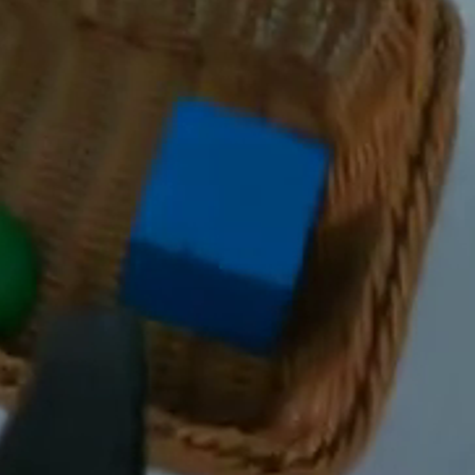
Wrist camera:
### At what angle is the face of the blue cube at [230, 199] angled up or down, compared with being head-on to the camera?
28 deg up.

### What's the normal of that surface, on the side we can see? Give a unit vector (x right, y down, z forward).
(0.09, -0.44, -0.89)

